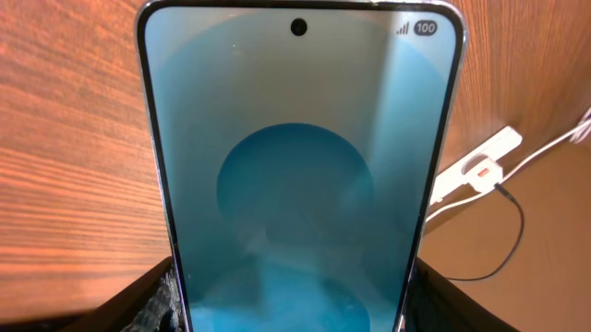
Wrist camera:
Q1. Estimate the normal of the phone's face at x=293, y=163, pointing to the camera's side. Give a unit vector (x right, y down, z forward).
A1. [-0.01, 0.36, -0.93]

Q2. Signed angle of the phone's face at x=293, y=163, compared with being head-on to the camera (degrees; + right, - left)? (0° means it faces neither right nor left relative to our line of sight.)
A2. -1

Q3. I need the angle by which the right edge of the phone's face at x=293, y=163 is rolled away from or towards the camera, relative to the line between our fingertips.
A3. 0 degrees

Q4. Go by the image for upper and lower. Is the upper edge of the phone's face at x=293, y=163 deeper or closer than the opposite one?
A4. closer

